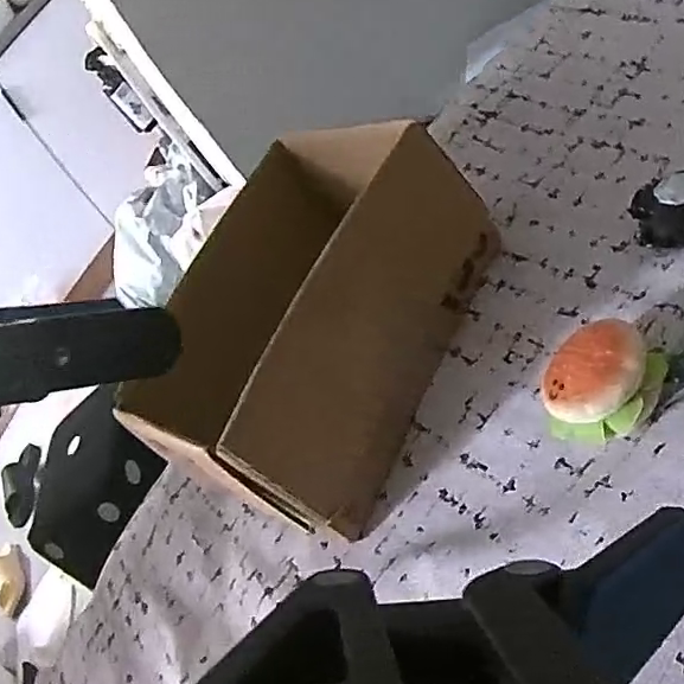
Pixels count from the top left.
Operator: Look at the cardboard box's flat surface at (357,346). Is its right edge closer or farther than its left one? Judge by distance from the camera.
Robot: Farther.
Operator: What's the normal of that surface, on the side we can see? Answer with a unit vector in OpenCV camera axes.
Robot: x=0.56, y=0.07, z=-0.83
